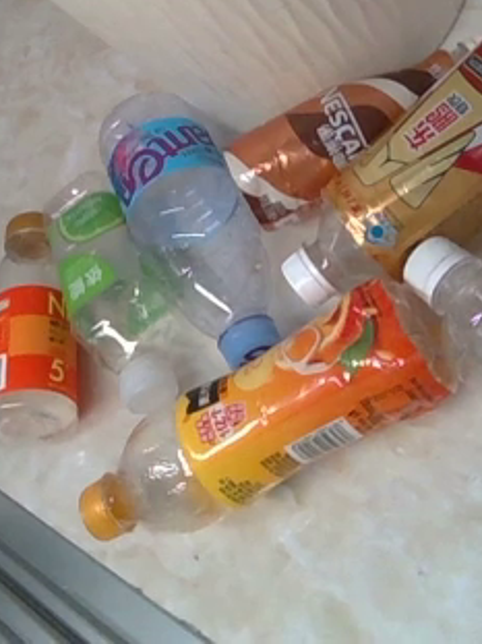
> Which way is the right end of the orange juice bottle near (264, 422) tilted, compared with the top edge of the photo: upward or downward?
Upward.
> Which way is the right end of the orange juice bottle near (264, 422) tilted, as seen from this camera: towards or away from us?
Towards us.
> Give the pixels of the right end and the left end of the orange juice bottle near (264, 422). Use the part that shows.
(435, 318) and (87, 528)
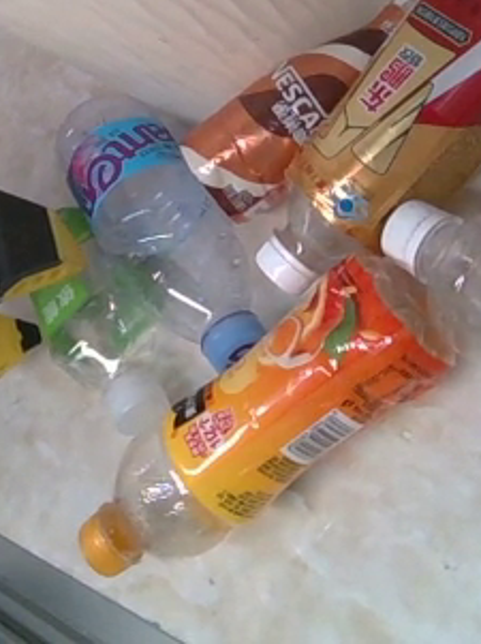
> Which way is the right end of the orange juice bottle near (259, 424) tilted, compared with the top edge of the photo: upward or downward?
Upward.
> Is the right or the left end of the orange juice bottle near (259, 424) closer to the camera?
The right end.
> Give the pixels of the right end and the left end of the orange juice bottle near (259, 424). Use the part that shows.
(422, 292) and (87, 560)
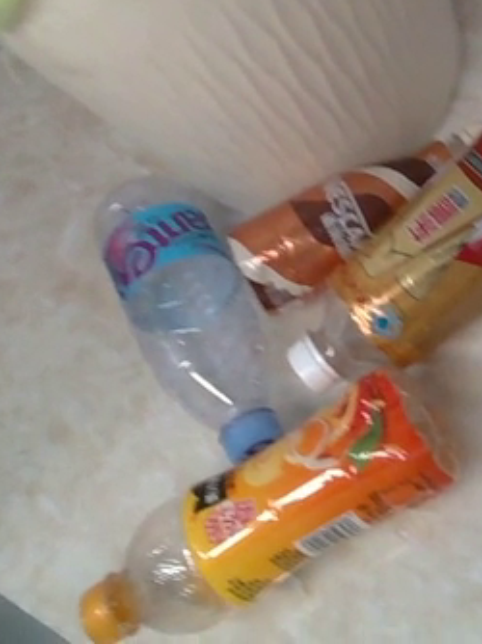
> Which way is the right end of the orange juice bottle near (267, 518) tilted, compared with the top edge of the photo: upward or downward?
Upward.
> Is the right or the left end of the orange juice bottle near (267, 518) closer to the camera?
The right end.
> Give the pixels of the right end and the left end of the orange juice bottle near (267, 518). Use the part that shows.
(431, 419) and (85, 627)
